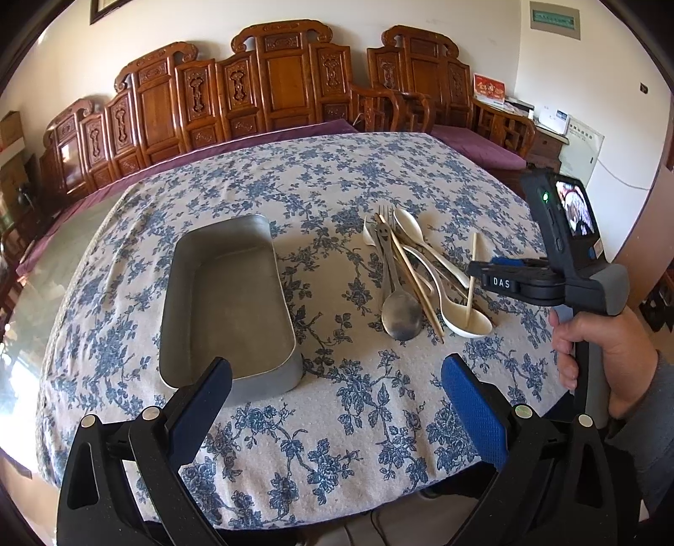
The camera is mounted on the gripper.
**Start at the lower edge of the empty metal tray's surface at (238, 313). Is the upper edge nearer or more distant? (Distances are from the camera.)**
More distant.

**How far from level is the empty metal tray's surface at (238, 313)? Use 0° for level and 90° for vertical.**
1°.

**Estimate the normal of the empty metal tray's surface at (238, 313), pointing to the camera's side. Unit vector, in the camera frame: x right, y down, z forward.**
x=0.00, y=-0.67, z=-0.74

